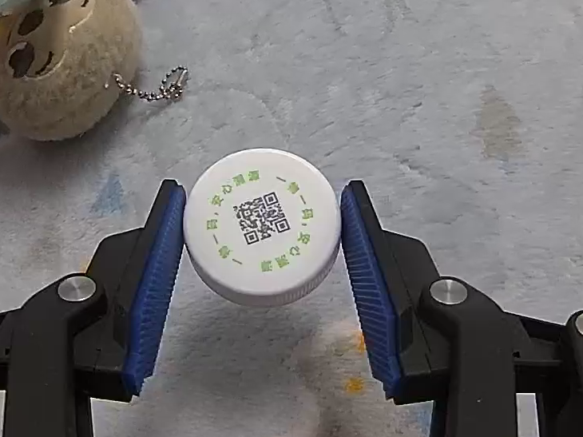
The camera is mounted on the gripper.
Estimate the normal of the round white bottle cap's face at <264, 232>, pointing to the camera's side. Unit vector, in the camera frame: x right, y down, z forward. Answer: x=0.01, y=-0.33, z=-0.95
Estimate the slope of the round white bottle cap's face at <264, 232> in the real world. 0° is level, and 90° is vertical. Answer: 9°
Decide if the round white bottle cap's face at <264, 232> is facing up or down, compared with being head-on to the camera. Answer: up
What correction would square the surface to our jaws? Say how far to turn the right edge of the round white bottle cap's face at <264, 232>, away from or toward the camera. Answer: turn it away from the camera by 3°
